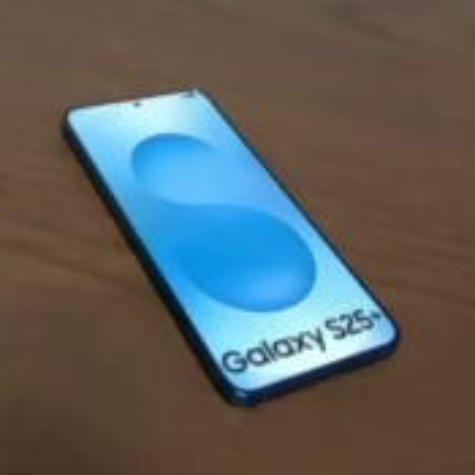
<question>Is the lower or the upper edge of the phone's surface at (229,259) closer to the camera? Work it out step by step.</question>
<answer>Normal (right, down, forward): x=0.24, y=-0.70, z=-0.68
Result: lower</answer>
